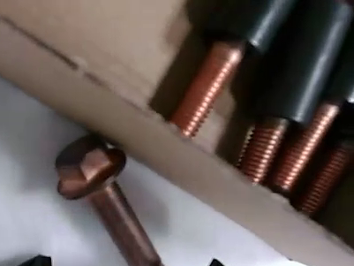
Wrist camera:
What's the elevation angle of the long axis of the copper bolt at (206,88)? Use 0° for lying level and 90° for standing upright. 5°
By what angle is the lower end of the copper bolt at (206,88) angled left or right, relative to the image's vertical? left by 32°
